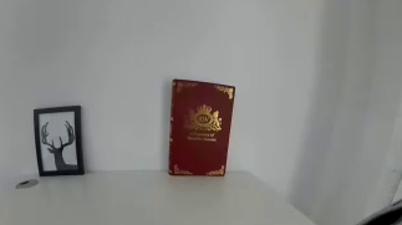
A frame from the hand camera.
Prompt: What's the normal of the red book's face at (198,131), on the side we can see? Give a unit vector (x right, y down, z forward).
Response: x=0.14, y=0.00, z=-0.99

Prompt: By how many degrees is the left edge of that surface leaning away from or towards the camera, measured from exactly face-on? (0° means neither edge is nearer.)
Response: 7 degrees towards

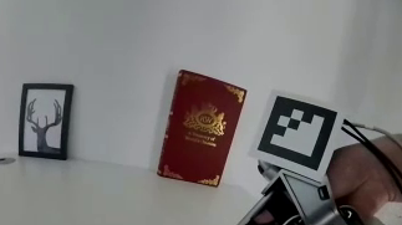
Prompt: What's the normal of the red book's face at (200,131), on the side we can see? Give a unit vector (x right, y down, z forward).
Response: x=0.16, y=-0.05, z=-0.99

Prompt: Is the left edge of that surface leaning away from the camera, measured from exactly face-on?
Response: nope

